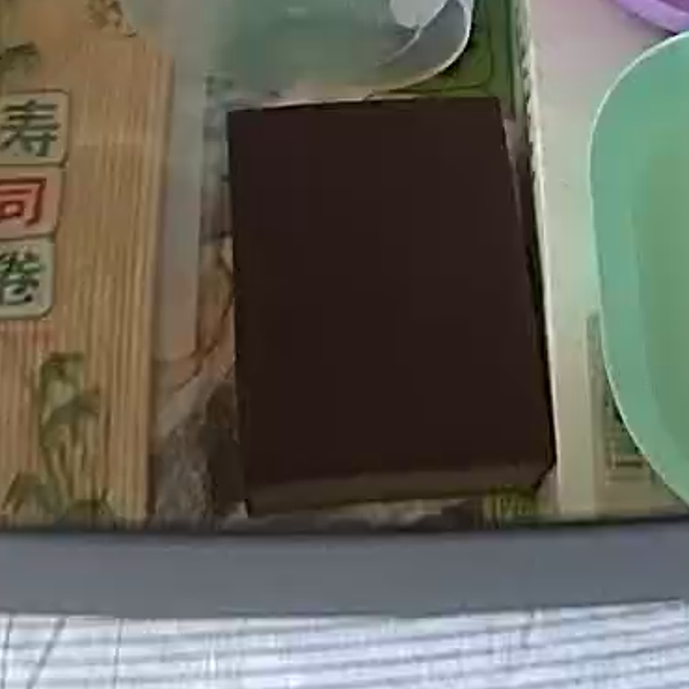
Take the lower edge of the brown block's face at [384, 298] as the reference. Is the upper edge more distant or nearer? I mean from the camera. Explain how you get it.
Normal (right, down, forward): (-0.01, -0.34, -0.94)
Result: More distant
